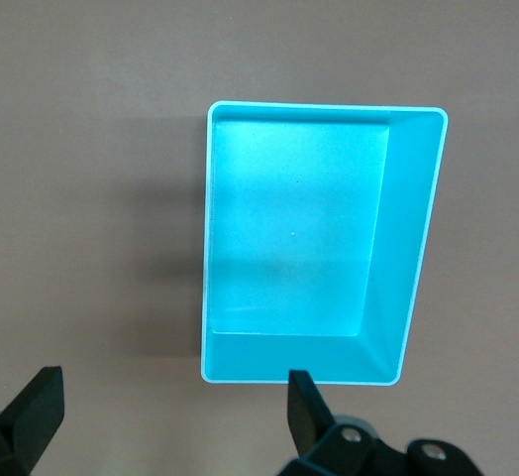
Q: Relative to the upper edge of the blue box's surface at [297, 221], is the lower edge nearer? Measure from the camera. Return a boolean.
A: false
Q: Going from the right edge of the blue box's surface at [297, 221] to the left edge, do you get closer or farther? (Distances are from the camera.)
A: closer
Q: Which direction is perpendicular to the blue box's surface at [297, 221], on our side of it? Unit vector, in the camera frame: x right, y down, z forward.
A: x=0.14, y=0.26, z=-0.96
